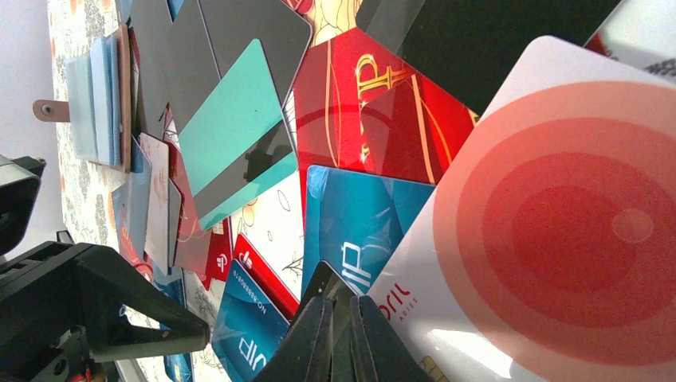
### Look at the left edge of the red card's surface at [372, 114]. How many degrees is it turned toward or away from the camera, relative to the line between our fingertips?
43 degrees away

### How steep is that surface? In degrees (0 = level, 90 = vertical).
1 degree

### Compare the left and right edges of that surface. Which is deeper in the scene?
left

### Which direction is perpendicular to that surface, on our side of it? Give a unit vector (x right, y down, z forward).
[-0.71, 0.07, -0.70]

